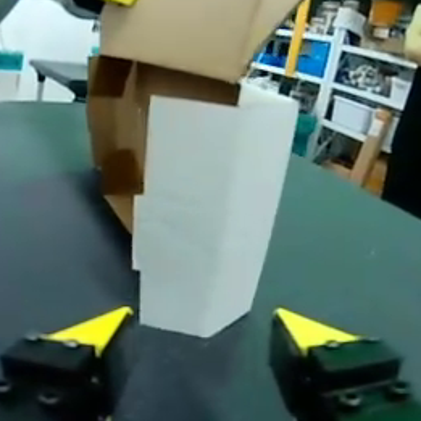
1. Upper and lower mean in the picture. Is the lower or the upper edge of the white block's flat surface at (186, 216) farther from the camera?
the lower edge
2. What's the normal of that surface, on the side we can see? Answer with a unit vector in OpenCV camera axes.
x=-0.11, y=0.43, z=-0.89
